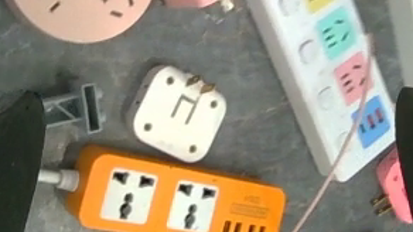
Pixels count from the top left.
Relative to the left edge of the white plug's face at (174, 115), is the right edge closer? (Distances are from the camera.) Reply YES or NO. NO
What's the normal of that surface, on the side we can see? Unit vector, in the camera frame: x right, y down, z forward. [0.46, 0.14, -0.88]
